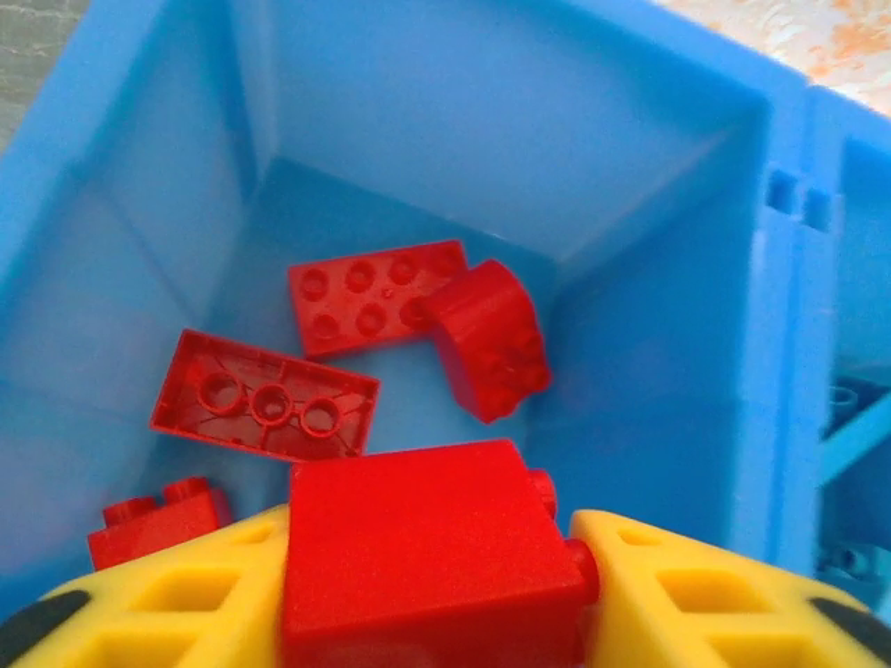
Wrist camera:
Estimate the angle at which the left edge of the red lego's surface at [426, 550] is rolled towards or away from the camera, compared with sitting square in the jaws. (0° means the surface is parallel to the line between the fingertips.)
3 deg towards the camera
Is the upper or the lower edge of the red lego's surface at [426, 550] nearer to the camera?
the lower edge
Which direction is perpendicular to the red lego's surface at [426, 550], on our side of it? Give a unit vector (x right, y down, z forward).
(0.04, -0.87, -0.49)
